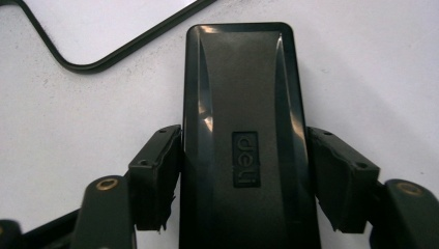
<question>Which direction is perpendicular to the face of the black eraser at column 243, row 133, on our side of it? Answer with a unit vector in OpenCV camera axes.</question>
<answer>[-0.04, -0.22, -0.97]</answer>
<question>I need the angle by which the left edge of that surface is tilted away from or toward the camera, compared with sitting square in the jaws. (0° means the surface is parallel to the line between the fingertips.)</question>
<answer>3 deg away</answer>
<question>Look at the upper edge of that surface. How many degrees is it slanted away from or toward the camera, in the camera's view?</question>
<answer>11 deg away</answer>
